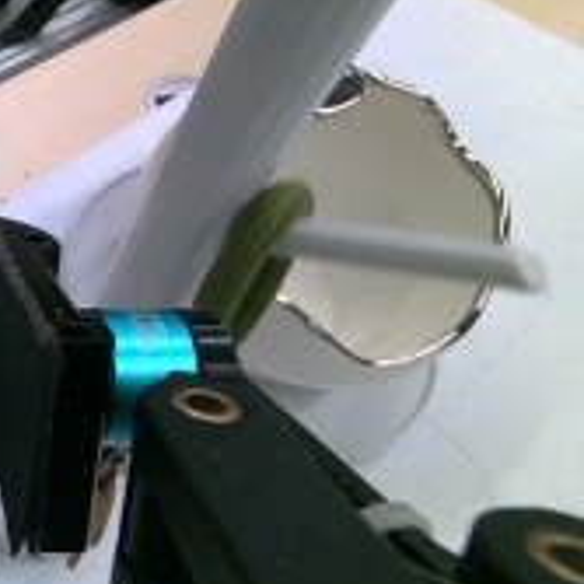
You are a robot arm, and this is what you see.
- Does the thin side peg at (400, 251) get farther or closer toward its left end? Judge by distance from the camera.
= Farther.
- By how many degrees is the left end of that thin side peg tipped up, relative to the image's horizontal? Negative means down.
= 8
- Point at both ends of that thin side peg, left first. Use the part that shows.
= (277, 233) and (549, 273)
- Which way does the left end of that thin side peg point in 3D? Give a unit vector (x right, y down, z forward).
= [-0.89, -0.20, 0.41]
